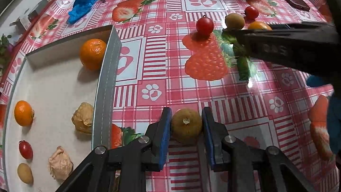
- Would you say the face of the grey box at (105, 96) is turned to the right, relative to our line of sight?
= Yes
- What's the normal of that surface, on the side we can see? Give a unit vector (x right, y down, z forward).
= x=1.00, y=-0.09, z=0.00
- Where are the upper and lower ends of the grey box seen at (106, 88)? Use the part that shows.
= (119, 27) and (102, 150)
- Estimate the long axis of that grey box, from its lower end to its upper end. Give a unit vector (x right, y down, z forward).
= x=-0.09, y=-0.90, z=0.42
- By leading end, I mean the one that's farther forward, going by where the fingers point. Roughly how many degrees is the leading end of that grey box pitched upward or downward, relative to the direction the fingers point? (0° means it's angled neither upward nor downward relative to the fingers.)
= Upward by 42 degrees
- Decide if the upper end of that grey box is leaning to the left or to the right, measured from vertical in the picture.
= To the right
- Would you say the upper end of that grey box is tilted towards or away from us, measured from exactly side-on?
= Away from us
